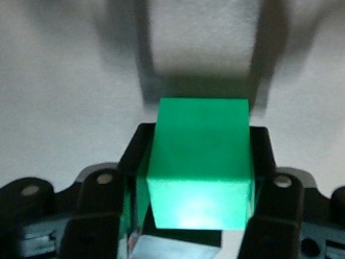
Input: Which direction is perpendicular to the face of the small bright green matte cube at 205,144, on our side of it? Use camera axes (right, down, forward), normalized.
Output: [-0.05, -0.60, -0.80]
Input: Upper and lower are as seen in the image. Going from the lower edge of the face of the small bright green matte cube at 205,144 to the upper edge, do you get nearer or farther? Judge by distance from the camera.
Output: farther
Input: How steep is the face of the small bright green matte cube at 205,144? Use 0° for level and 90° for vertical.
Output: 88 degrees
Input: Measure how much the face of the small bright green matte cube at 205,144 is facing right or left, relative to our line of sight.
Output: 0 degrees
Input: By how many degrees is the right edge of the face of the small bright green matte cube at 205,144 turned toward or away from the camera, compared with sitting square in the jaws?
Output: 3 degrees away
